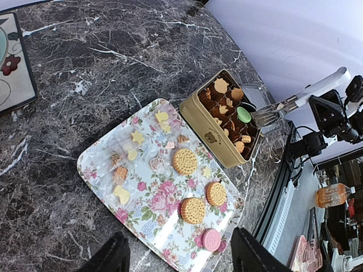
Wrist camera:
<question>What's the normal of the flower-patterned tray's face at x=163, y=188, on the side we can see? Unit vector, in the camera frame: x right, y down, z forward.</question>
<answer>x=0.60, y=-0.33, z=-0.73</answer>
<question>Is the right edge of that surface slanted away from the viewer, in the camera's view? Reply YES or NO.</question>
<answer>YES</answer>
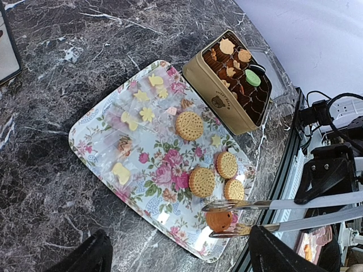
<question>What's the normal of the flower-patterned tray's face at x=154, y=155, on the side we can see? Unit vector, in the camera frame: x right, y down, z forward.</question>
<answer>x=0.57, y=-0.23, z=-0.79</answer>
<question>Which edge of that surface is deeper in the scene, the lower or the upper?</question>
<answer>the upper edge</answer>
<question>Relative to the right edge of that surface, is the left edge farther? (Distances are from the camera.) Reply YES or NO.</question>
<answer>NO</answer>
